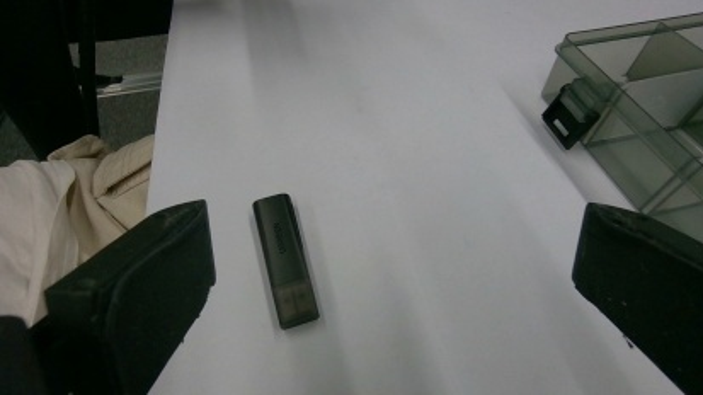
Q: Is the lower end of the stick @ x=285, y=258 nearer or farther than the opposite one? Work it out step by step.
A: Ends: lower x=301, y=324; upper x=270, y=196
Axis, upper to lower (right, down, forward): [0.31, 0.80, -0.52]
Result: nearer
